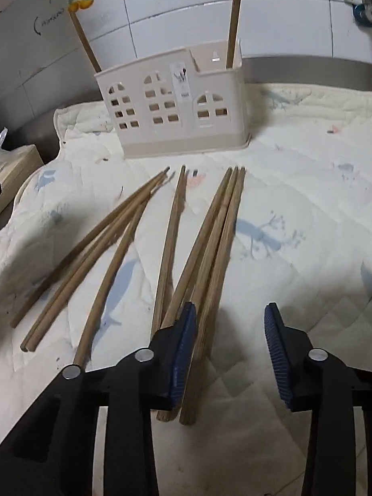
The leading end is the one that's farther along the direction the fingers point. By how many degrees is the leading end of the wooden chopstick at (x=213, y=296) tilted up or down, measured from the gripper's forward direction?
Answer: up by 36°
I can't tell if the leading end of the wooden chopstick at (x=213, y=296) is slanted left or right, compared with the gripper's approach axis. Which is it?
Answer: right
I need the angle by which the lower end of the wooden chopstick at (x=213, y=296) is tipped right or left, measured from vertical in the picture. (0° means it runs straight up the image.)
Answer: left by 13°
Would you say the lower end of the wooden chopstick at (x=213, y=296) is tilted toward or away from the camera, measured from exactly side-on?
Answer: toward the camera
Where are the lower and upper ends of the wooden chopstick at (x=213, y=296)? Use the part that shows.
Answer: (x=184, y=424) and (x=243, y=167)
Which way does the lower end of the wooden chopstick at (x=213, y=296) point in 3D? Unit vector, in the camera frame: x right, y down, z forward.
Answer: (-0.27, 0.77, -0.58)
